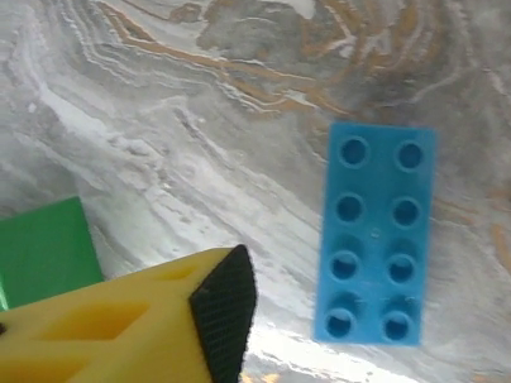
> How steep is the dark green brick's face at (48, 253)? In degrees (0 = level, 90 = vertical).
88 degrees
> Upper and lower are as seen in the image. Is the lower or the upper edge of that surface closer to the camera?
lower
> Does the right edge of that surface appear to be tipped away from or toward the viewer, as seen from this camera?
away
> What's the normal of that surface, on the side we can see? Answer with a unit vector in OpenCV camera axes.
(0.93, -0.29, -0.23)
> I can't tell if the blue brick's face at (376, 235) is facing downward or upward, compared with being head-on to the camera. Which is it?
down
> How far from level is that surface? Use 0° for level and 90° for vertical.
1 degree
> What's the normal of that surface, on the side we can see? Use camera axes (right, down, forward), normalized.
(-0.21, 0.18, -0.96)
